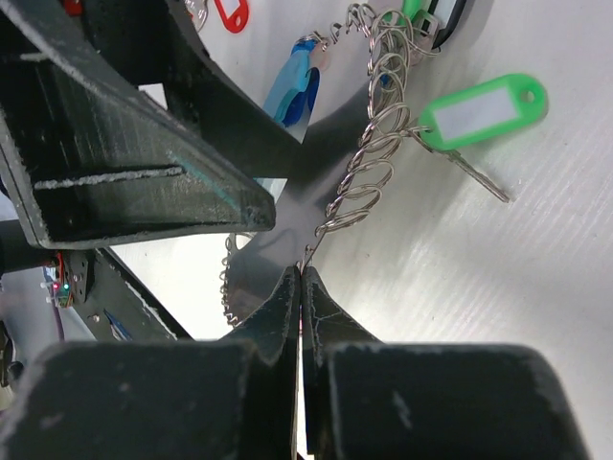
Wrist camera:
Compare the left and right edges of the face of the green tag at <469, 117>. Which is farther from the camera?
the left edge
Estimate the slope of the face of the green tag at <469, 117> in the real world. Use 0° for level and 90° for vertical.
6 degrees
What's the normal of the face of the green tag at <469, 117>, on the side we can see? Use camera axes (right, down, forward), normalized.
x=-0.52, y=0.12, z=-0.84
